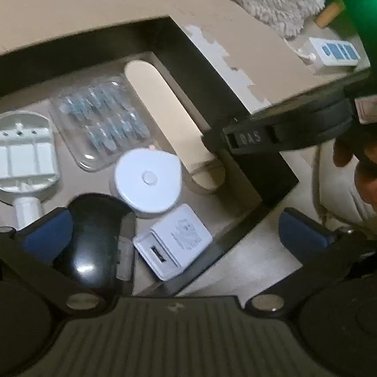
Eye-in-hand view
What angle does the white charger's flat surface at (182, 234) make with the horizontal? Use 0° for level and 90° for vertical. 11°
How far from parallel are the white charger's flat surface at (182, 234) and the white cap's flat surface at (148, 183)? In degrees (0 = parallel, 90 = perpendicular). 10°
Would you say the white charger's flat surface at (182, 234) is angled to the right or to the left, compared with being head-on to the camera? Right
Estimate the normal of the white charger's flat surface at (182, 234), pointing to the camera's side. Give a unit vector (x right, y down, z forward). x=0.52, y=-0.45, z=-0.72
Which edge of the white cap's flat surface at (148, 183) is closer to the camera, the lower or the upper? Lower
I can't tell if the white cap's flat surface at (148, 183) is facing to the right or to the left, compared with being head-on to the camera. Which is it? Right
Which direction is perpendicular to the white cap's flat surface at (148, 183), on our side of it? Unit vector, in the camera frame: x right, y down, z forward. x=0.41, y=-0.38, z=-0.83
